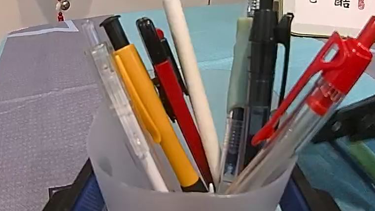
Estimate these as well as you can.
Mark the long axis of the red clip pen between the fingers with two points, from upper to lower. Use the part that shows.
(145,16) and (211,184)
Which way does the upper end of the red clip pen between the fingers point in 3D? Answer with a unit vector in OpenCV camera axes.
x=-0.36, y=-0.91, z=-0.20
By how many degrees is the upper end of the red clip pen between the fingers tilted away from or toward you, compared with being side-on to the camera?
11° toward me.
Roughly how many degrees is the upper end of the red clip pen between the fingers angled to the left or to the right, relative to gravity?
25° to the left.
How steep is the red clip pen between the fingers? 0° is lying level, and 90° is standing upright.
57°.
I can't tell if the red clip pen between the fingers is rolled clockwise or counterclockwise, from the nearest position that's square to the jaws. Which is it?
Counterclockwise.
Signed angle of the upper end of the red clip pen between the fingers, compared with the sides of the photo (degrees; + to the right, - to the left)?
-22
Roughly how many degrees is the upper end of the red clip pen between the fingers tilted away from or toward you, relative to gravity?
25° away from me.
